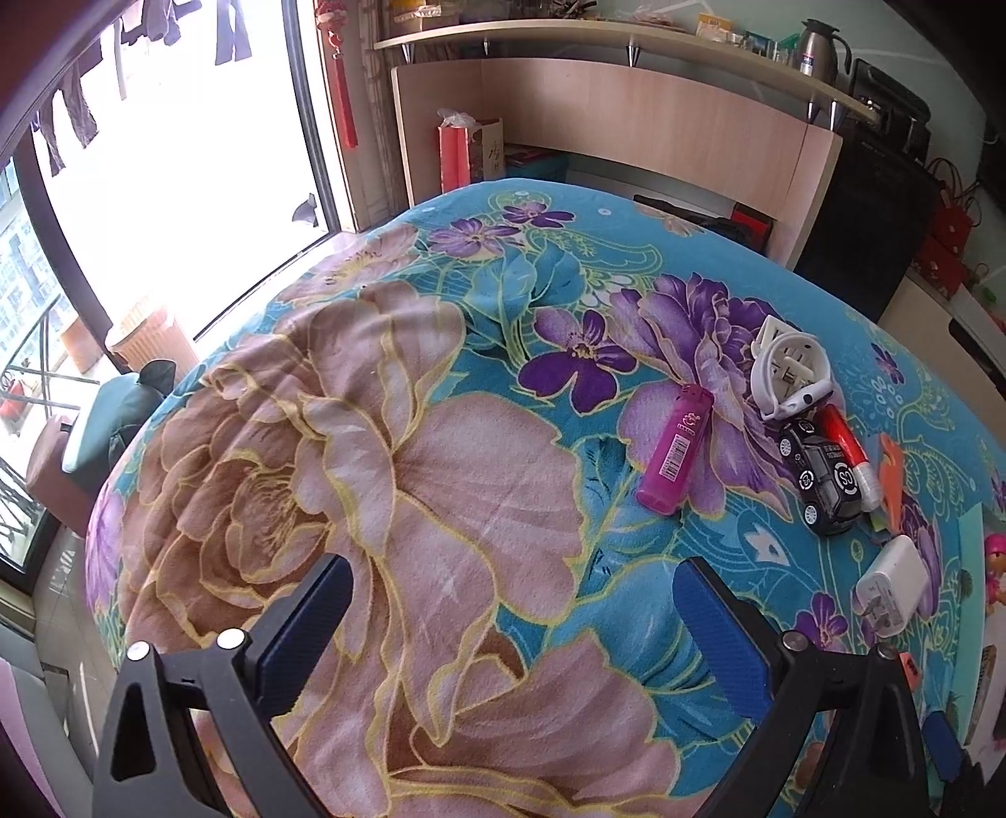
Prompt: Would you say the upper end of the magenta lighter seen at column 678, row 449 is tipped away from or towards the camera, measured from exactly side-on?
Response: Away

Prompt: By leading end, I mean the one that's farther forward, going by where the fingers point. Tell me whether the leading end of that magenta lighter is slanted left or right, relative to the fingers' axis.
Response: Right

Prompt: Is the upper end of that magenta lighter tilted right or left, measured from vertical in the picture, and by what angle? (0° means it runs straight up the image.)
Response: Right by 21°

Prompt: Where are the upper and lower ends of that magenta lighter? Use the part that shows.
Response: column 700, row 386 and column 653, row 510

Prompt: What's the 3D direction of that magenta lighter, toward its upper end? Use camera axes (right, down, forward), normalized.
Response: x=0.53, y=-0.68, z=0.50

